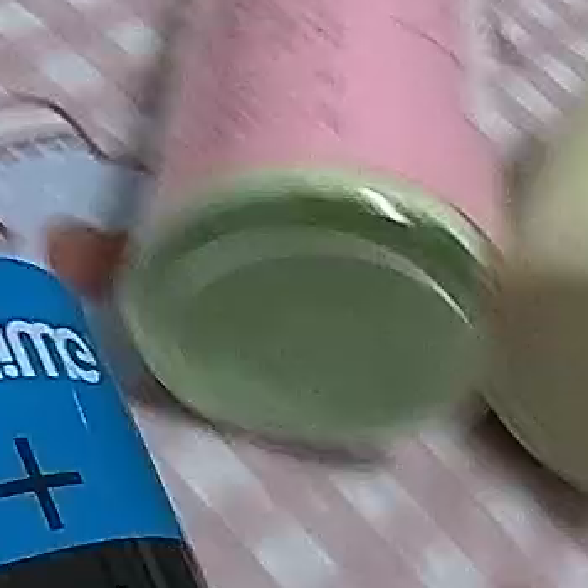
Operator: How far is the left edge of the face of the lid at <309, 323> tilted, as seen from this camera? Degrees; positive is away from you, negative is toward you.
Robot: 6
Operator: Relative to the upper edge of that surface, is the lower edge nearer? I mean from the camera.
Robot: no
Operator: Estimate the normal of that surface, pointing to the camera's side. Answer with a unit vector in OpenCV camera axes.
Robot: x=-0.08, y=0.73, z=-0.68
